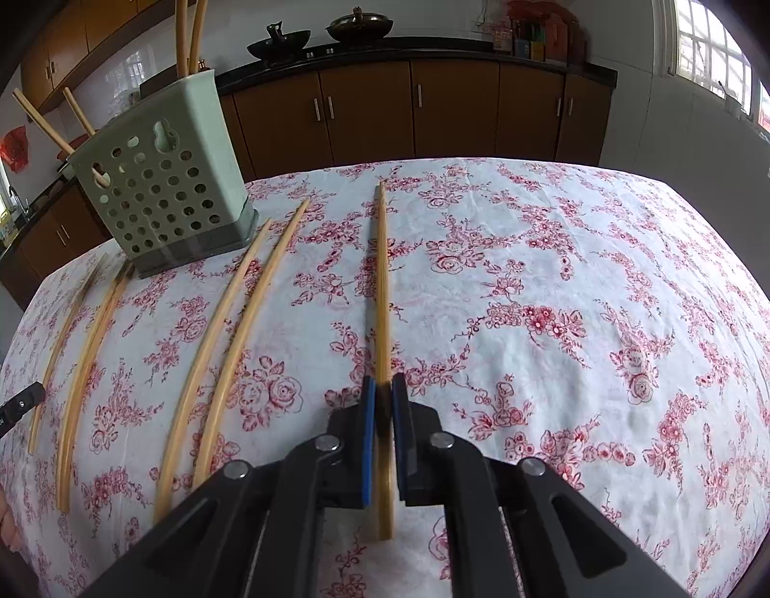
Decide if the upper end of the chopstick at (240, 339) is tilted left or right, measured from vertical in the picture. Right.
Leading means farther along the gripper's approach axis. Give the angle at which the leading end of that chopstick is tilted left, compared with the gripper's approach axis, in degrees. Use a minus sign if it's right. -4
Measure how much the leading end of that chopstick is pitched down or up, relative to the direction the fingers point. 36 deg up.
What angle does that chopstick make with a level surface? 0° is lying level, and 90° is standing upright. 0 deg.
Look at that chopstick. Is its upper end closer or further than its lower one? Further.
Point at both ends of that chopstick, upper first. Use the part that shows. (306, 197) and (196, 488)
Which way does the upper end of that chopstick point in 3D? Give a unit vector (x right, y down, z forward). (0.06, -0.74, 0.67)
